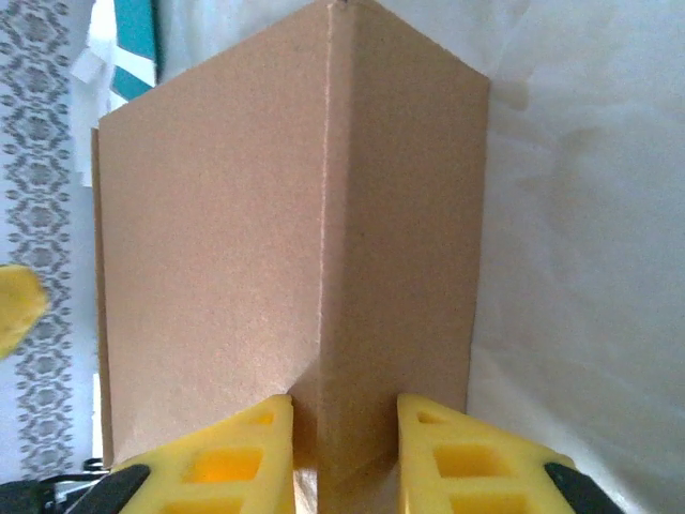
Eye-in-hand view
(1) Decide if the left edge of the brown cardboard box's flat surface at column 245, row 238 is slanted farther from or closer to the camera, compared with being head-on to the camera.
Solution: farther
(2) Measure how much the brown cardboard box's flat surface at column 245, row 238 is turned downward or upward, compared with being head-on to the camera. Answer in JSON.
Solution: {"direction": "down", "degrees": 3}
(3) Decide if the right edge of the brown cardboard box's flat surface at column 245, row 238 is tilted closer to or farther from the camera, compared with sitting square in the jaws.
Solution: closer
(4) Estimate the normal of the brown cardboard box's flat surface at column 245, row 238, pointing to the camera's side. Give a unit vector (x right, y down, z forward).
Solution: [-0.71, 0.06, -0.70]
